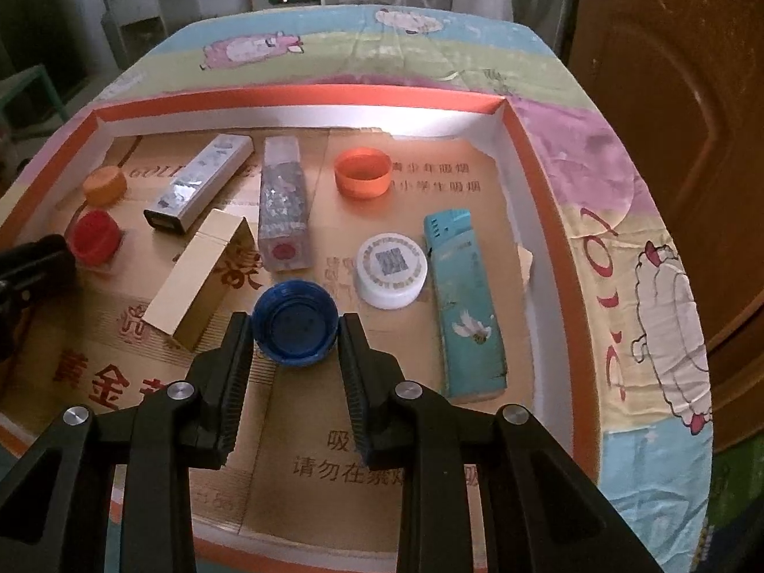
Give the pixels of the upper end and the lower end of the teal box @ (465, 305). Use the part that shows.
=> (442, 210) and (480, 400)
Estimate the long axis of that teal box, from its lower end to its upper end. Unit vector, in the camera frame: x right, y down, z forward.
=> (-0.10, -0.89, 0.45)
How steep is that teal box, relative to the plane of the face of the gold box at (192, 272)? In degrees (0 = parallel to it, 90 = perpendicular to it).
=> 0 degrees
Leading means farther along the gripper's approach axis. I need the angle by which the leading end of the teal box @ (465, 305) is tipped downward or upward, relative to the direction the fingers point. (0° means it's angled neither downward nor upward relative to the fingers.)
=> up by 39 degrees
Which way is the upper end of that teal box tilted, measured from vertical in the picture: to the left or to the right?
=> left
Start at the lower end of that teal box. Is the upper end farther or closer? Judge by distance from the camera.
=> farther
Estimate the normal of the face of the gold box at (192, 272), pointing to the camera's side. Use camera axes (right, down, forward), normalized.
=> (0.09, -0.46, -0.88)
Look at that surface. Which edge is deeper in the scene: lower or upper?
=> upper
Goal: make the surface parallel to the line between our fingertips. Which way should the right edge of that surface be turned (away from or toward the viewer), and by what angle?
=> turn it away from the viewer by 7 degrees
